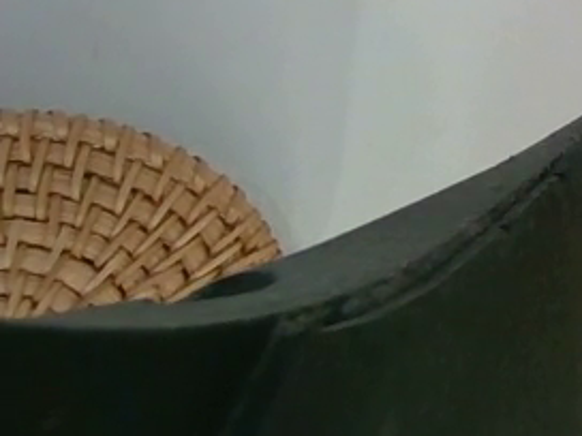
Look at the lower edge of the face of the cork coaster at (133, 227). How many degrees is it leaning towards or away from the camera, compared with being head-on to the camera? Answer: Towards the camera by 2°
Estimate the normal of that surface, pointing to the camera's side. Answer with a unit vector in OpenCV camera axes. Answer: (-0.02, -0.03, -1.00)
